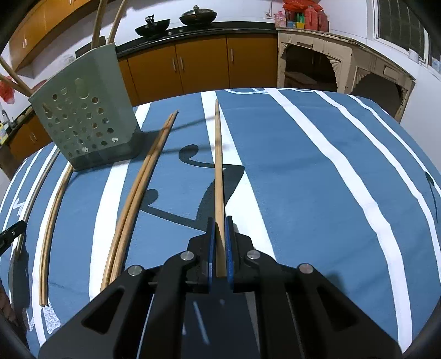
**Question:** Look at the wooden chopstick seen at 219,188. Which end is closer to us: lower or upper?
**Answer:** the lower end

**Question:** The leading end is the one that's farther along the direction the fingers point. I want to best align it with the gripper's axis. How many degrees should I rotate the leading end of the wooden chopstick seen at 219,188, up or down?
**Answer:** turn it down by 33°

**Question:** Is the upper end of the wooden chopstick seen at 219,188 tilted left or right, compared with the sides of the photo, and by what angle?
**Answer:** left by 1°

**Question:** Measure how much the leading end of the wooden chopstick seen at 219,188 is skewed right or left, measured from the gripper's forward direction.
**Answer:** left by 2°

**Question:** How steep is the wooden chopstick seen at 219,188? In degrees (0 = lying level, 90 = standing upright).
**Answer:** 2°

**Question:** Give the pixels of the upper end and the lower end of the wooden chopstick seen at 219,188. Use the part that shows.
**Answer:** 217,99 and 221,276

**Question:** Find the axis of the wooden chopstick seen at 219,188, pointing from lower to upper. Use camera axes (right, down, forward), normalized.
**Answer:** (-0.02, -0.74, 0.67)

